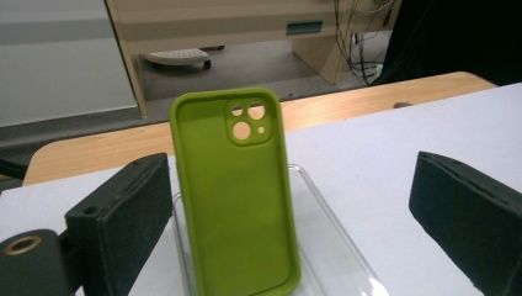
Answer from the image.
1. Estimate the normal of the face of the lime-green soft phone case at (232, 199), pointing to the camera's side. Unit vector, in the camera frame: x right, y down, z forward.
[0.32, 0.03, -0.95]
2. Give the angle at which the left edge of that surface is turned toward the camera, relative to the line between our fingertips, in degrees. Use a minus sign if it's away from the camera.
19
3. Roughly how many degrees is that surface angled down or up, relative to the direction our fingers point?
Up by 16 degrees.
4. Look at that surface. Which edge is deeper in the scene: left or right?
The right edge.
